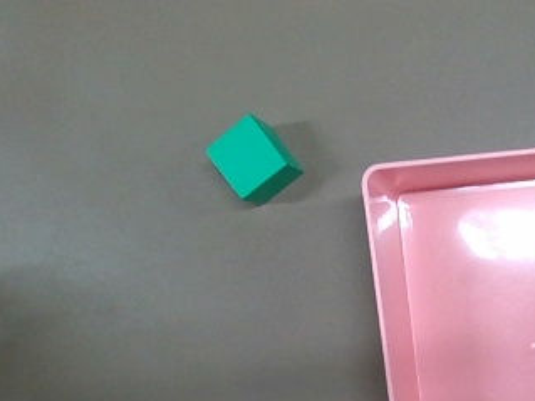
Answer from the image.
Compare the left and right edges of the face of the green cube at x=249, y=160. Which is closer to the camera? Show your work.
Normal (right, down, forward): [-0.35, -0.02, -0.93]
Result: the right edge

